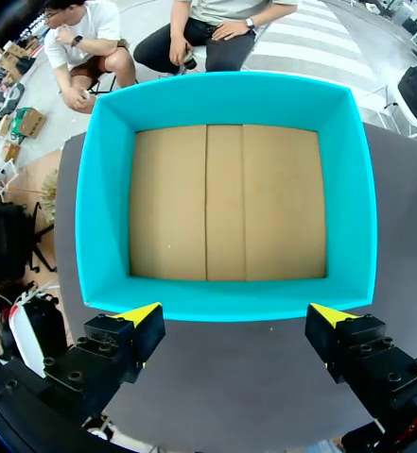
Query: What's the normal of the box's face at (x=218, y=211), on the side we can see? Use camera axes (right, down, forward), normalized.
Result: x=-0.12, y=-0.02, z=-0.99
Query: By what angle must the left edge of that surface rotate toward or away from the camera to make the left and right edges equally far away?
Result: turn it toward the camera by 4°
